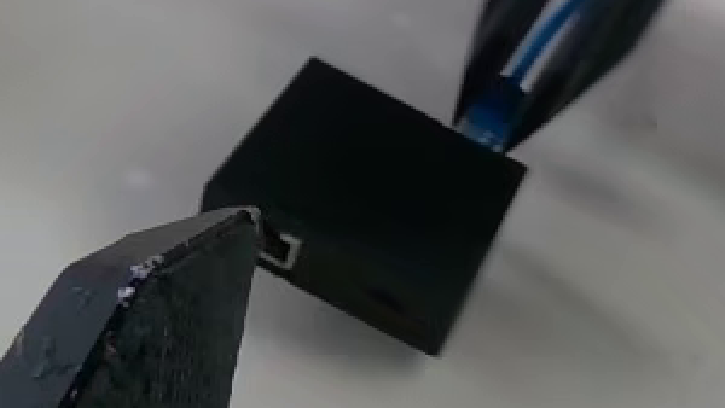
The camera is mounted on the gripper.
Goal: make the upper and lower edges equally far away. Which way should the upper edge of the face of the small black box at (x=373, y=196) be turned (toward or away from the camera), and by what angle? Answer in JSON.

{"turn": "toward", "degrees": 34}

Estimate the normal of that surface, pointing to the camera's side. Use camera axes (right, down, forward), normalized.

x=0.11, y=-0.55, z=-0.83

